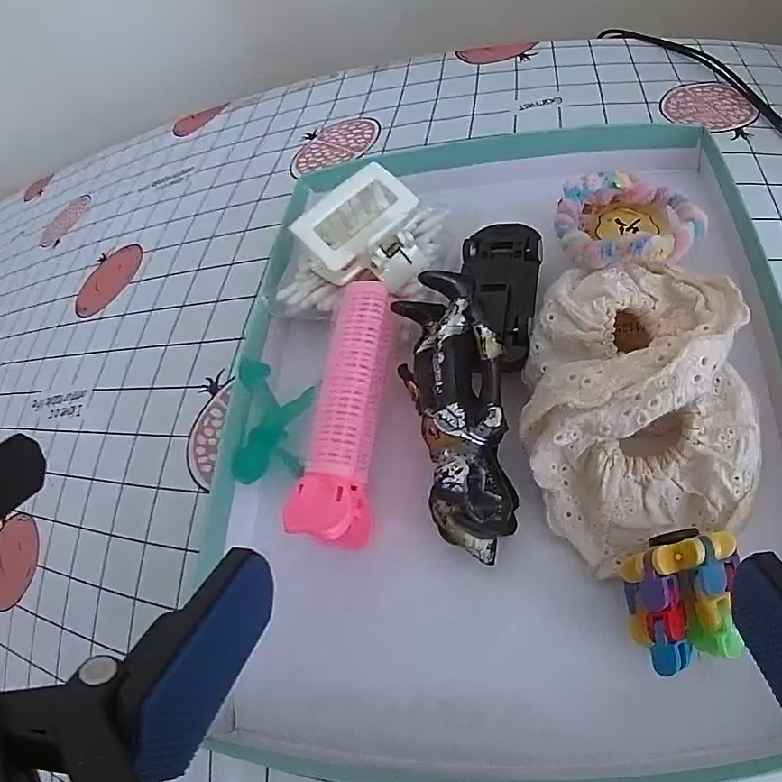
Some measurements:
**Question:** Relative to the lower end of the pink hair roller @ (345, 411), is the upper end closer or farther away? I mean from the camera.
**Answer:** Farther away.

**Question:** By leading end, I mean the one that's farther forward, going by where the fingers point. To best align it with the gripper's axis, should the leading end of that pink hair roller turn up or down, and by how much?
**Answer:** Turn it 54° down.

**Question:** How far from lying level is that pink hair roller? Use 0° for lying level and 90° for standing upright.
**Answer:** 7°.

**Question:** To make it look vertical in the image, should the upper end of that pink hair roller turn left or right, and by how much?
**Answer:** Turn it 10° left.

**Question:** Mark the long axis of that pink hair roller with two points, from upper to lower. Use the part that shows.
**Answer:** (371, 278) and (325, 544)

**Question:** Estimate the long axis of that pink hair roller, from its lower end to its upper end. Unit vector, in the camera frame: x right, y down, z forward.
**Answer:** [0.14, -0.93, 0.34]

